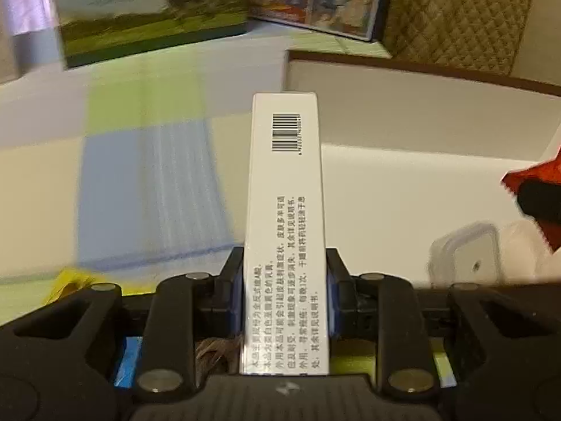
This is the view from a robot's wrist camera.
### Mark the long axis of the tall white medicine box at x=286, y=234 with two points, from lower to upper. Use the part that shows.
x=287, y=375 and x=285, y=92

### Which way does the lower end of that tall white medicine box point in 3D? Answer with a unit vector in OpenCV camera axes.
[0.00, 0.88, -0.48]

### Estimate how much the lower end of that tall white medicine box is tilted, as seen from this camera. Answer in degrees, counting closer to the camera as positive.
29

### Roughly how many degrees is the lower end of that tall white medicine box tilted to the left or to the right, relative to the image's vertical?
0 degrees.

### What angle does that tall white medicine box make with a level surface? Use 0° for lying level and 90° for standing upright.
9 degrees.

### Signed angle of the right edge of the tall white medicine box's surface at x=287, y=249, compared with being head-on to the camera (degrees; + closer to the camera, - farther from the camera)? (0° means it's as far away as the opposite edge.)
0

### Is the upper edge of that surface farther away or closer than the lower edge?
Farther away.

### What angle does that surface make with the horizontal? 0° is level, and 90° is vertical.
11 degrees.

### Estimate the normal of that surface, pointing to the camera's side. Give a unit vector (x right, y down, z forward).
[-0.02, -0.47, -0.88]

